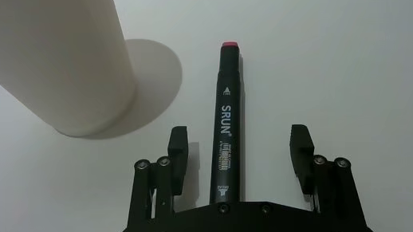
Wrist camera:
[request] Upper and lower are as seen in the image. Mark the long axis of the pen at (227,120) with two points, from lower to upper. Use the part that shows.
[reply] (225,204) and (228,41)
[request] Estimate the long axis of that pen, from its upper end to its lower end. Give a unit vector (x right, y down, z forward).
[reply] x=-0.06, y=0.81, z=-0.58
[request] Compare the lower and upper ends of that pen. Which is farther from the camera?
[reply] upper
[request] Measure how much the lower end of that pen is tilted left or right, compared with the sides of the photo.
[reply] 1 deg left
